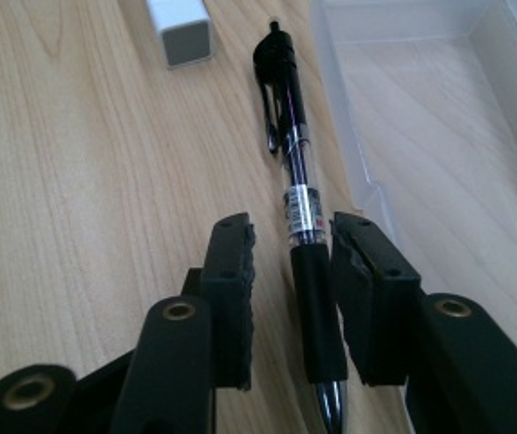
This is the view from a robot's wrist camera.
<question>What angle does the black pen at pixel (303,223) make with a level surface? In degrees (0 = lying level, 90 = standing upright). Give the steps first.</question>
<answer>Ends: lower (338,431); upper (269,23)
Axis, upper to lower (right, down, forward): (0.11, 0.93, -0.36)
Up: (0.05, -0.38, -0.92)
Result: 1 degree</answer>
